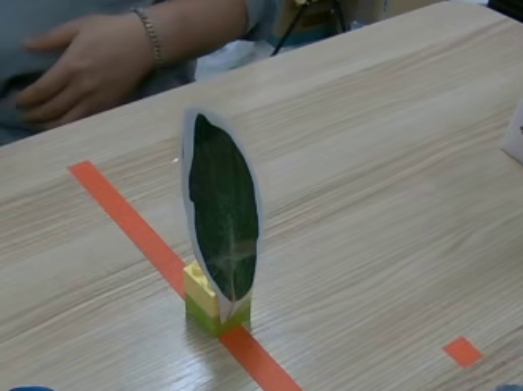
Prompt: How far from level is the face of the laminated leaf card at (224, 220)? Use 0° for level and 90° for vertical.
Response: 84 deg

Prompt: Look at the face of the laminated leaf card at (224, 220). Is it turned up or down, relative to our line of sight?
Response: Down

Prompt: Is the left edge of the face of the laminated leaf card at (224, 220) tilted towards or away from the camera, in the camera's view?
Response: Towards the camera

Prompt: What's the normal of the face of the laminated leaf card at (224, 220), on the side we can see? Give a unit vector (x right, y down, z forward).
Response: (0.62, 0.38, -0.68)

